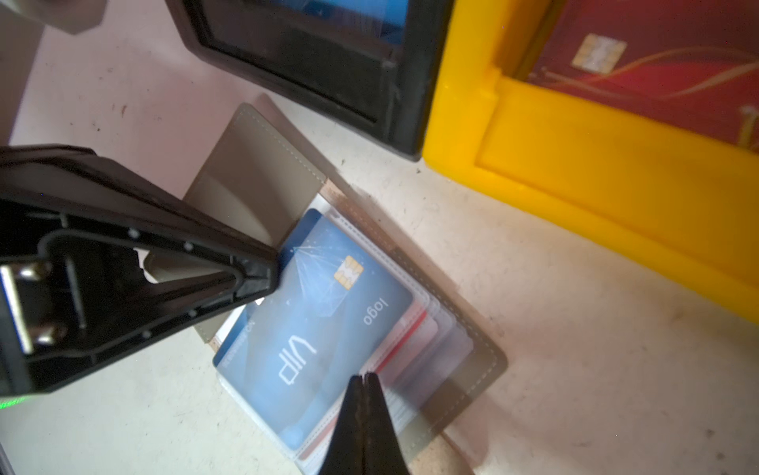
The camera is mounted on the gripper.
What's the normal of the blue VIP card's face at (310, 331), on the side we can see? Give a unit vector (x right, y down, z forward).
x=-0.23, y=0.00, z=-0.97

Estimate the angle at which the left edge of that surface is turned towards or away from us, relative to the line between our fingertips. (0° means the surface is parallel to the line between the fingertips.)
away by 17 degrees

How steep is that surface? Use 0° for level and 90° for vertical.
4 degrees

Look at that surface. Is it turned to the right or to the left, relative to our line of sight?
left

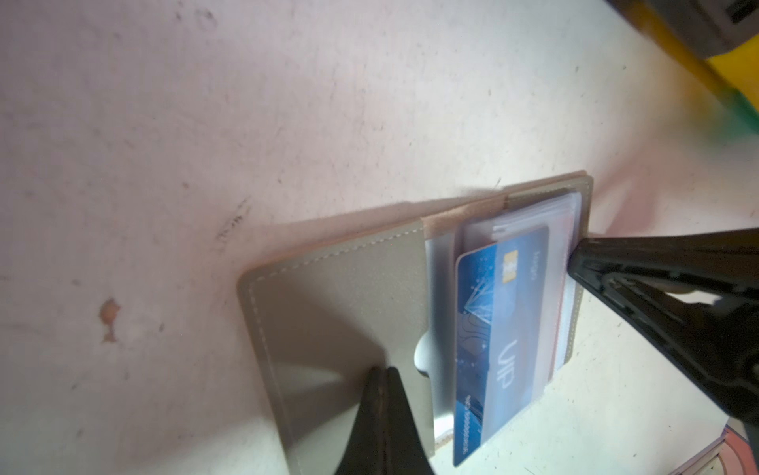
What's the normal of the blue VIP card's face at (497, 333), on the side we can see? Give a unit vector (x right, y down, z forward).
x=0.49, y=0.22, z=-0.84

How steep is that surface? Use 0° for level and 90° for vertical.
6 degrees

